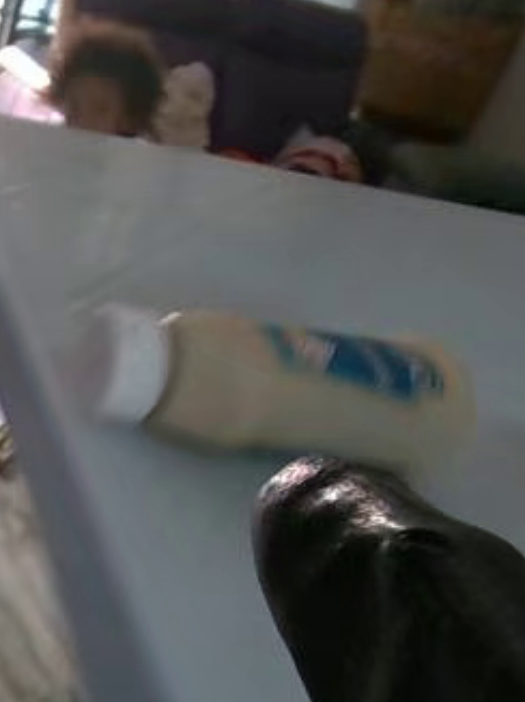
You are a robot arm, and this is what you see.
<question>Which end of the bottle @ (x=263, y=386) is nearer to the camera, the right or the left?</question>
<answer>the left end</answer>
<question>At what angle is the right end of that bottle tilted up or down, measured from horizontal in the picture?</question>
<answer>9 degrees down</answer>
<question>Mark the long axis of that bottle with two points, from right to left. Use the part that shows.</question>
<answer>(x=475, y=420) and (x=77, y=356)</answer>
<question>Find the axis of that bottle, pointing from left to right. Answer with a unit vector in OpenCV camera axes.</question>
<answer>[0.88, 0.17, 0.43]</answer>
